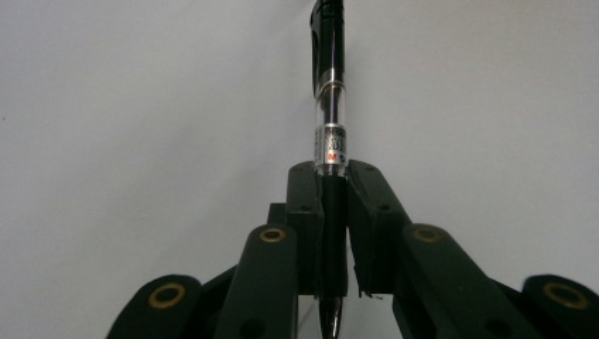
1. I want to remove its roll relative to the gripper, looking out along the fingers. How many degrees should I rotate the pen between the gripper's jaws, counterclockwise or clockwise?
0 degrees
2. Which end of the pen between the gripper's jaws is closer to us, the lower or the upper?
lower
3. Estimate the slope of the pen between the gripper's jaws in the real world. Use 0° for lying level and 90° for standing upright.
10 degrees
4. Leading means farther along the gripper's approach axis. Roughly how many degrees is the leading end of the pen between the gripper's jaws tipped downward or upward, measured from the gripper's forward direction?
59 degrees up
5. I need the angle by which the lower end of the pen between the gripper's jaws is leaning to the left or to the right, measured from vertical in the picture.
1 degree right
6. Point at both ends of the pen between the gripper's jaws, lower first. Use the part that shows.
(334, 338) and (328, 0)
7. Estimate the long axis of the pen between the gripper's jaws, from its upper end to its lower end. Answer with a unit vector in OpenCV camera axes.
[-0.01, 0.97, -0.23]
